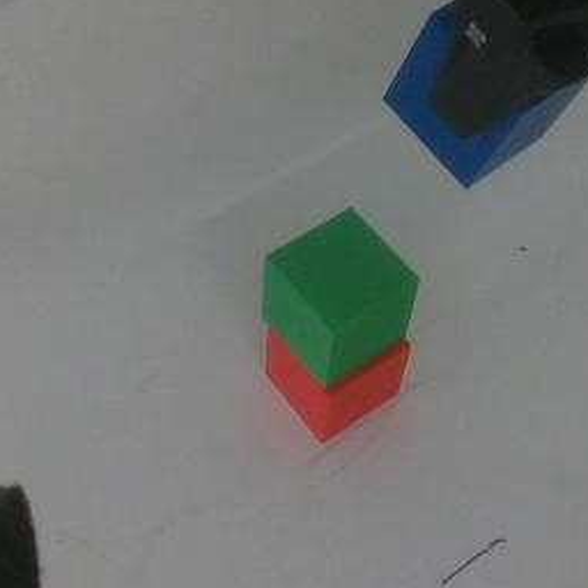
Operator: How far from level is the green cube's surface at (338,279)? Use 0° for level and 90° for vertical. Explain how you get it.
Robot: Normal (right, down, forward): x=0.04, y=-0.48, z=-0.88
Up: x=0.01, y=-0.57, z=-0.82
Result: 6 deg
